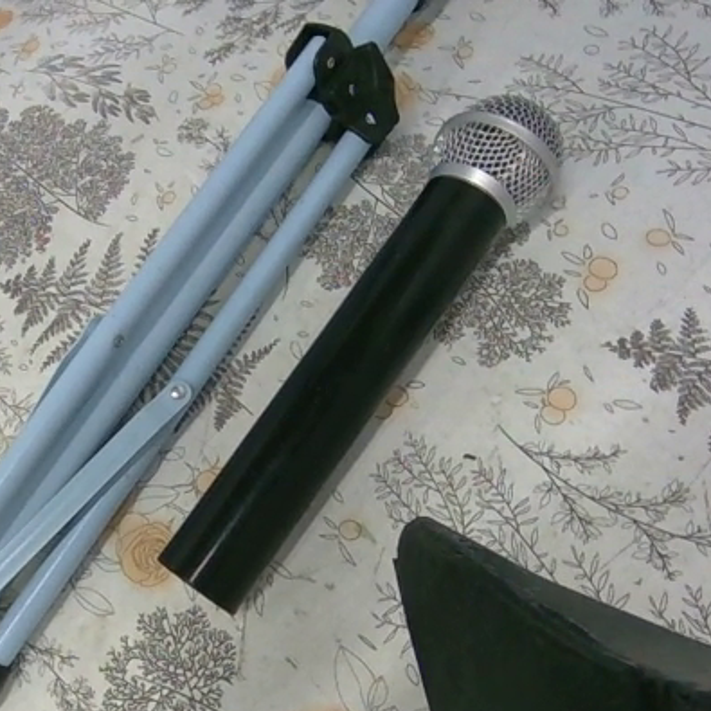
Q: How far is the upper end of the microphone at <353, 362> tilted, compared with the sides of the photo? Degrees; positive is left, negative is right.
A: -35
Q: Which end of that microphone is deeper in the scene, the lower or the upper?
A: Upper
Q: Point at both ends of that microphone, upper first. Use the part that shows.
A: <536, 103> and <194, 587>
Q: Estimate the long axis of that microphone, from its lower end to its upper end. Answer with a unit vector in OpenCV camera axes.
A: (0.54, -0.78, 0.31)
